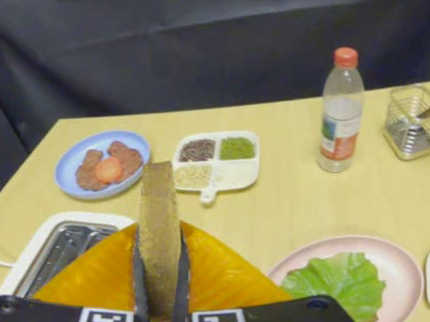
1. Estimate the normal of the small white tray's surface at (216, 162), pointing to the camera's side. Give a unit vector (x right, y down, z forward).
[-0.14, -0.70, -0.70]
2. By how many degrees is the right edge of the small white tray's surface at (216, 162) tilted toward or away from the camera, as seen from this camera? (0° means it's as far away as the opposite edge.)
11° toward
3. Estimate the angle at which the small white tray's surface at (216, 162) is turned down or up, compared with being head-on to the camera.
44° up
